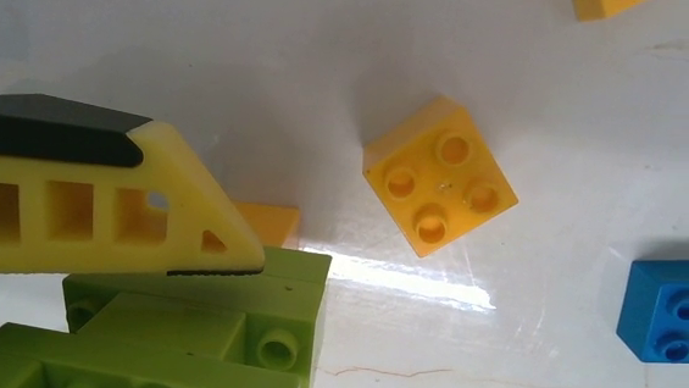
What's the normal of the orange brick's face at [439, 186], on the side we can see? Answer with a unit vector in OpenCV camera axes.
(-0.03, 0.26, -0.97)

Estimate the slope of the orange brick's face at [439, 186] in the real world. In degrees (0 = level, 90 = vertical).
1 degree

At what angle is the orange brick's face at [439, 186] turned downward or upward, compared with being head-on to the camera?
down by 14 degrees

